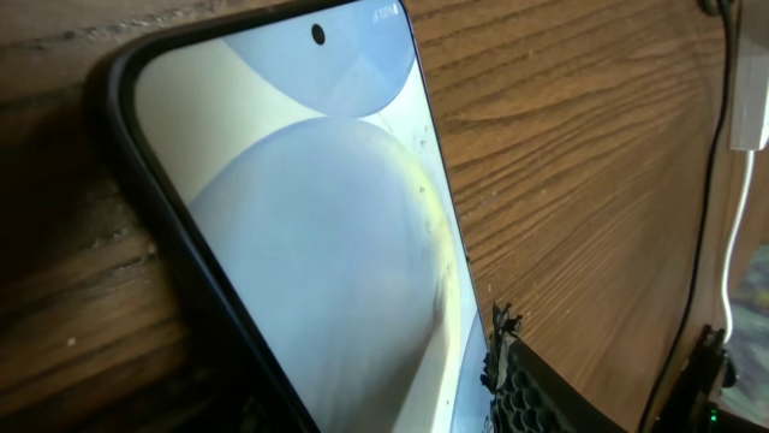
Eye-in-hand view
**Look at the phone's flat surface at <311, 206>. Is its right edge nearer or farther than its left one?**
farther

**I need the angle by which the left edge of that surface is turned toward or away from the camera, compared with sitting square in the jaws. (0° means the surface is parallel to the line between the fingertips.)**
toward the camera by 43 degrees

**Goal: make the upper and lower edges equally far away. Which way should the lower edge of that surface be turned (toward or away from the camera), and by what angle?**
turn it toward the camera by 6 degrees

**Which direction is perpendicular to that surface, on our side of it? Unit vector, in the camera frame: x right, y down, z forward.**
[0.67, 0.11, -0.73]

